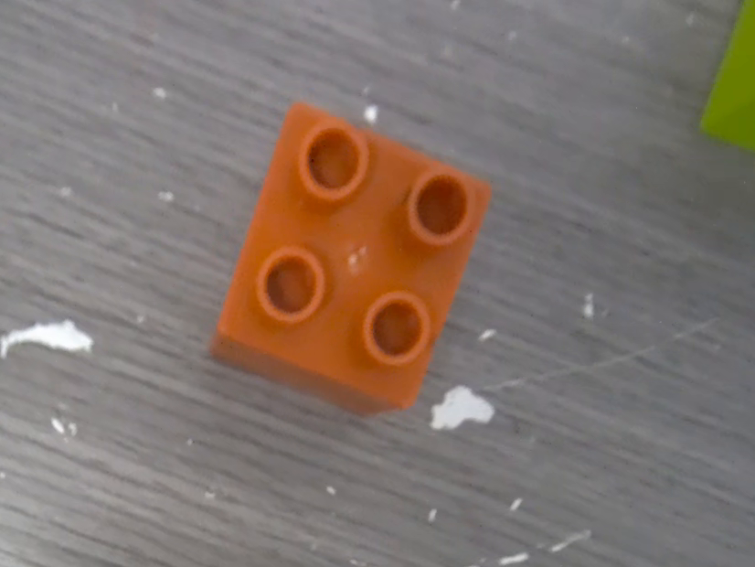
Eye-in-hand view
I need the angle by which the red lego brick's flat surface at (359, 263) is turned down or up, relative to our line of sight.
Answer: 12° up
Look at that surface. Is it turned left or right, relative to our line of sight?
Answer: right
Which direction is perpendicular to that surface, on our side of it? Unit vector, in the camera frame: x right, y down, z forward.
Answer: (0.30, -0.18, -0.94)
